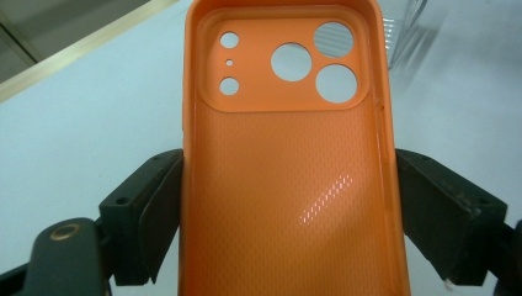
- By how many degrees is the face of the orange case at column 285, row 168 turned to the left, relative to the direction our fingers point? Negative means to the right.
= 0
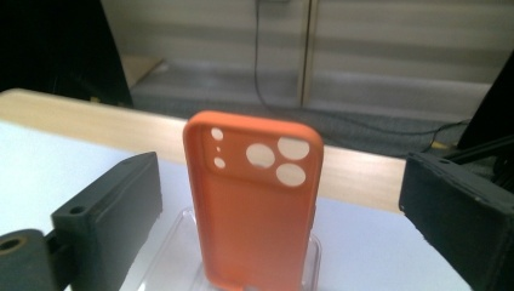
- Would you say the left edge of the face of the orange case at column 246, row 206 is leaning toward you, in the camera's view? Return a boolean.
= false
